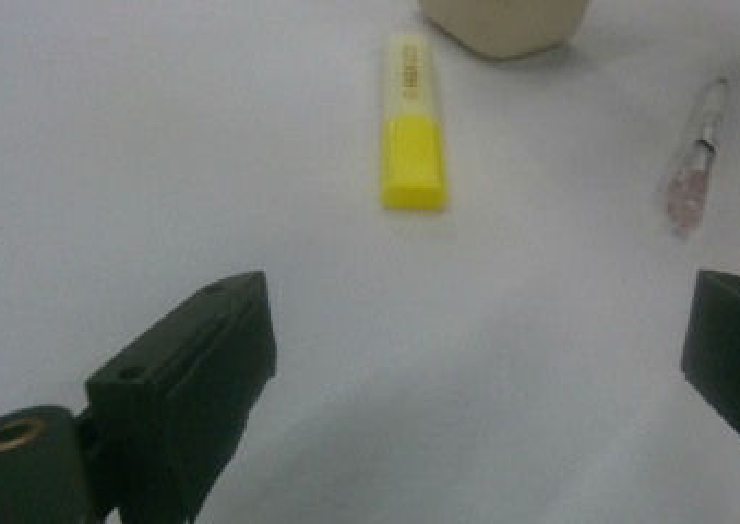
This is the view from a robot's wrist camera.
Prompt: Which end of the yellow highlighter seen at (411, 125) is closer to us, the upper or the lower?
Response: the lower end

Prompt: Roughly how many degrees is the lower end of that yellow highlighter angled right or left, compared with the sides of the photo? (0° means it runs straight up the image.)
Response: right by 1°

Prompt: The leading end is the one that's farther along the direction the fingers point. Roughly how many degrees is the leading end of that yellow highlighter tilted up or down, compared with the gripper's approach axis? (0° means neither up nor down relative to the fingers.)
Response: up by 34°

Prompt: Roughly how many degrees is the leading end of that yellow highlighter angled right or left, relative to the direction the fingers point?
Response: left by 3°

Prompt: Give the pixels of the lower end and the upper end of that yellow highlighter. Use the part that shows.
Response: (413, 208) and (410, 33)

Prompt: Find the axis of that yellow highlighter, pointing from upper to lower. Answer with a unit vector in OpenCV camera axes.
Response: [-0.04, 0.79, -0.62]

